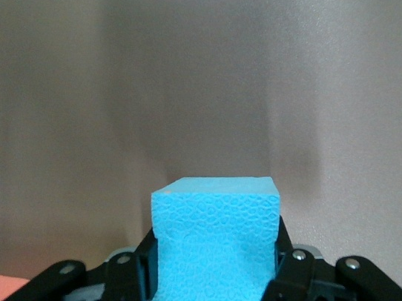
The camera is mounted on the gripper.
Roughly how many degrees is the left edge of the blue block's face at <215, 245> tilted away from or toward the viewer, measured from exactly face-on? Away from the viewer by 8°.
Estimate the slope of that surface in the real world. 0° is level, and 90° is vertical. 3°.
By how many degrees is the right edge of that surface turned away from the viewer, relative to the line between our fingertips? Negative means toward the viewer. -3
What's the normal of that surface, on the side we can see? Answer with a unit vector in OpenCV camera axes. x=-0.18, y=0.05, z=-0.98
